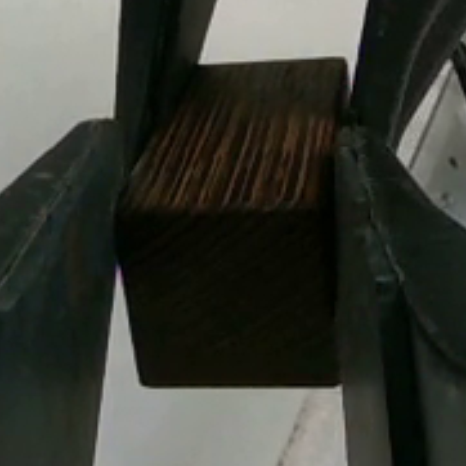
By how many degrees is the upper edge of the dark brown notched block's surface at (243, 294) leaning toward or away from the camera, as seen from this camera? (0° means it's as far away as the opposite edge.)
35 deg toward.
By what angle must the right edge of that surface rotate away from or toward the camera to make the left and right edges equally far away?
Turn it 10 deg away from the camera.
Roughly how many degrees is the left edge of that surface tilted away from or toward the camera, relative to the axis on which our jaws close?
7 deg away.
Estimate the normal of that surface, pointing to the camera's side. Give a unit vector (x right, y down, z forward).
[-0.15, 0.51, -0.84]
